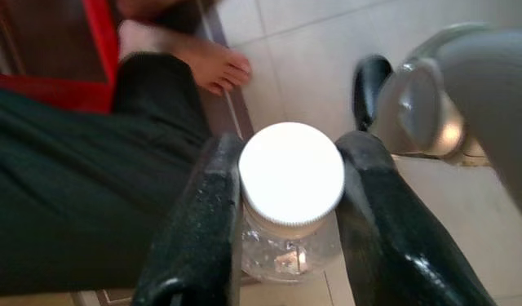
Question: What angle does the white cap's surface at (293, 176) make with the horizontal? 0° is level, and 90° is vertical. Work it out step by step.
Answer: Normal (right, down, forward): (-0.03, -0.43, -0.90)
Up: (-0.20, 0.23, -0.95)
Result: 40 degrees

